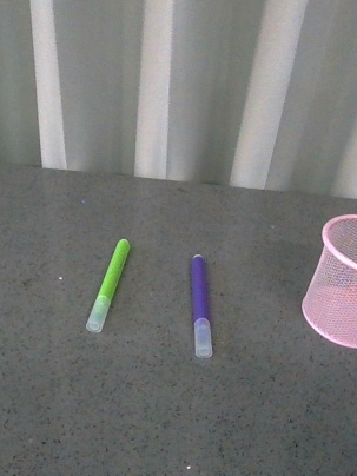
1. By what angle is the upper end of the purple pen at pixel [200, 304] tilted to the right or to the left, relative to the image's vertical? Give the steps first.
Ends: upper [197, 255]; lower [204, 356]
Result: To the left by 4 degrees
